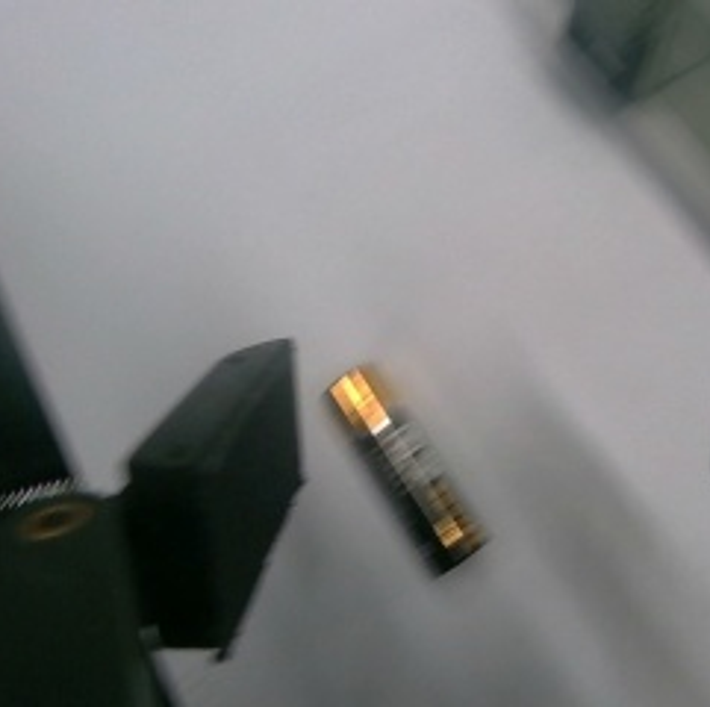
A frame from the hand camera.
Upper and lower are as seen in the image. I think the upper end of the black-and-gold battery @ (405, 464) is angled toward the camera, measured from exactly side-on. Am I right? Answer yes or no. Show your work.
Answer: Ends: upper (345, 373); lower (466, 558)
Axis, lower to upper (right, down, forward): (-0.52, -0.79, 0.32)
Result: No.
